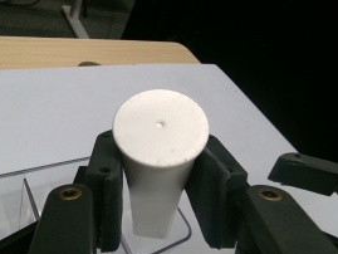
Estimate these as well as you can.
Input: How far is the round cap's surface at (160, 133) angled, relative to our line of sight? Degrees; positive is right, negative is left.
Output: 3
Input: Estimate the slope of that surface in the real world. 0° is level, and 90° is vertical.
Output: 24°
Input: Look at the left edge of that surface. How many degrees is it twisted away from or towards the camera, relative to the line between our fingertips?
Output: Away by 2°
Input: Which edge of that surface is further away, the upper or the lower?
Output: Upper
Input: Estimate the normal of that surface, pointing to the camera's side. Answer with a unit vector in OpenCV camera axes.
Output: x=0.07, y=-0.58, z=-0.81
